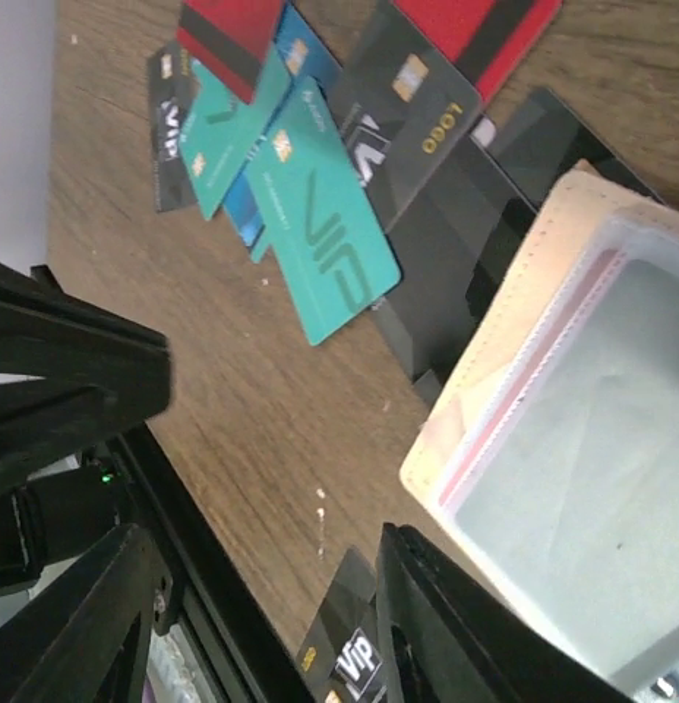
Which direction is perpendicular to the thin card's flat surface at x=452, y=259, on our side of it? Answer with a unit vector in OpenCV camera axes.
[-0.74, 0.12, -0.66]
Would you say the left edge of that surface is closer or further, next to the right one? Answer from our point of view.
Further.
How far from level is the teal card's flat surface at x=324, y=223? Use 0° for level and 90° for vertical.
1 deg.
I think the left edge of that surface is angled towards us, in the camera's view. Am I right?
Nope.
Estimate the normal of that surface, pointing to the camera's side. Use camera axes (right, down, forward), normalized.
[-0.75, 0.11, -0.66]
